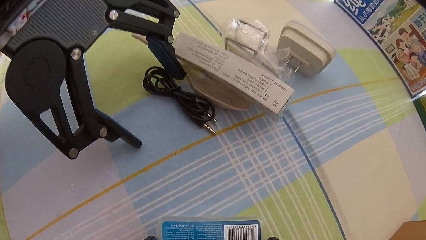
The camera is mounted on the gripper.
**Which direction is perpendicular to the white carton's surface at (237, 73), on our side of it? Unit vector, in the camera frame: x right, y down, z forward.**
(-0.28, -0.18, -0.95)

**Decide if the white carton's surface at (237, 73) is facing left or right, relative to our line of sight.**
Left

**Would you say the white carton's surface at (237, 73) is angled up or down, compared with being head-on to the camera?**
Up

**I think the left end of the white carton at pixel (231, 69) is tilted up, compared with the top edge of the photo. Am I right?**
Yes

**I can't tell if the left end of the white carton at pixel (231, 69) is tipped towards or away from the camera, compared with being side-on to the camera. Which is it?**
Away

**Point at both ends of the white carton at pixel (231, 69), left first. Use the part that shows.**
(174, 41) and (285, 105)

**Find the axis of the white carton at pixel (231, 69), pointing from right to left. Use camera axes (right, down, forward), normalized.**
(-0.76, -0.56, 0.33)

